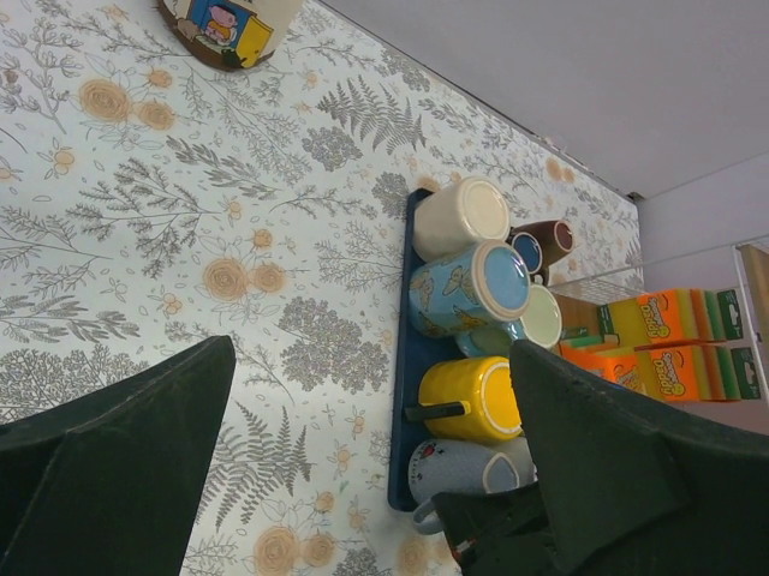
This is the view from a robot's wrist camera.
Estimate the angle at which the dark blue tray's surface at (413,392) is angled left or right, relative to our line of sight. right by 39 degrees
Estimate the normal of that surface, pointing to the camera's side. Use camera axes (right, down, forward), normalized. (0.58, -0.22, -0.78)
